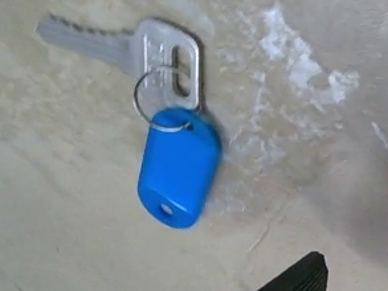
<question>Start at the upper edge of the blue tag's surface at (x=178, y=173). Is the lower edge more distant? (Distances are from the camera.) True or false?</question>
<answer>true</answer>
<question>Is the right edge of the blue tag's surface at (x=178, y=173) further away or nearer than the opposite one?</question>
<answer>nearer</answer>
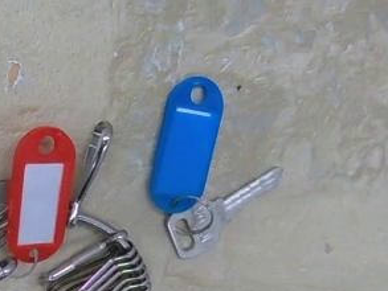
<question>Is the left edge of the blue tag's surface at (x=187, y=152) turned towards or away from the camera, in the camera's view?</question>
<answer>towards the camera</answer>
